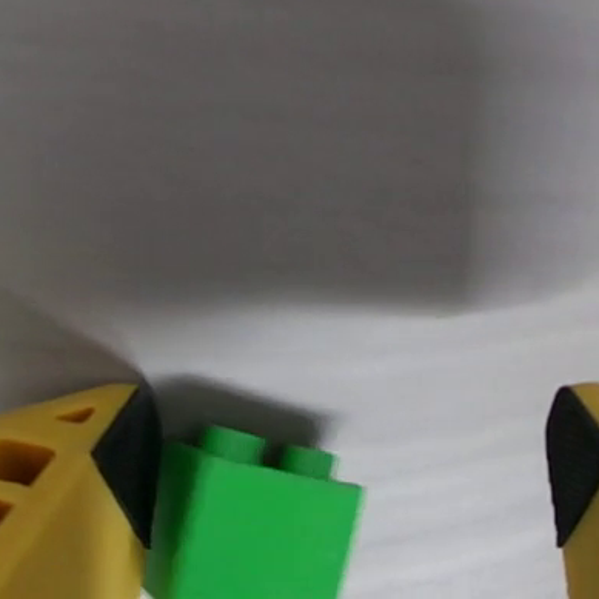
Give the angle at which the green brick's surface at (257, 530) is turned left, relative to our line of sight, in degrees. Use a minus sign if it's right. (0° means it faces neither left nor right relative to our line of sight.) -23
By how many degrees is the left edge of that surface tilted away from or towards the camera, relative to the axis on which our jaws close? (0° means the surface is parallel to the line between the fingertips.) towards the camera by 27 deg
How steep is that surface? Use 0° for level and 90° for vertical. 36 deg
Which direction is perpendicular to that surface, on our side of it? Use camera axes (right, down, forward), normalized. (0.42, 0.05, -0.90)
